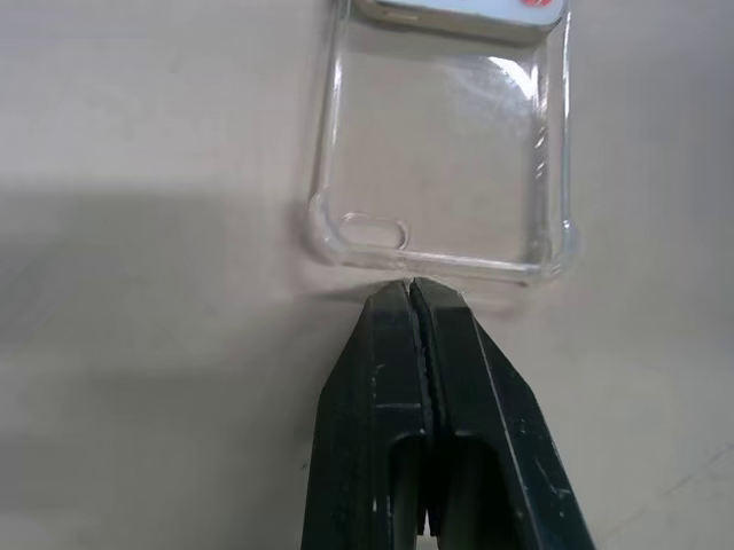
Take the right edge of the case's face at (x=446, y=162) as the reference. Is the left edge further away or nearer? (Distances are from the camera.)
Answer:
nearer
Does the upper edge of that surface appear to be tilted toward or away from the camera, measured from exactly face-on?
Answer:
away from the camera
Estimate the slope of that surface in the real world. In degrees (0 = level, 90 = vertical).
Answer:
2 degrees
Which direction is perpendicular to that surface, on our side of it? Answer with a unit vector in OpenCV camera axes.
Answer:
(0.11, -0.19, -0.97)
